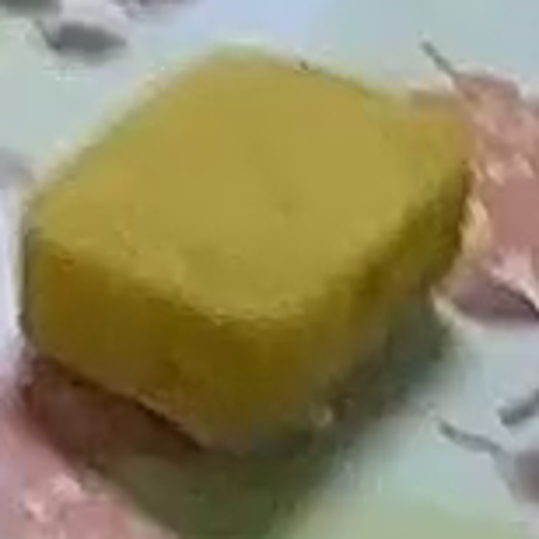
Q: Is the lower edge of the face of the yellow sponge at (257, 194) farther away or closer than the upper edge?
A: Closer.
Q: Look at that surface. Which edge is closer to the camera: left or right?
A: The left edge.
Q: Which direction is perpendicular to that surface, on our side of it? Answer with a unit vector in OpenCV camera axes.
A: (0.10, -0.81, -0.58)
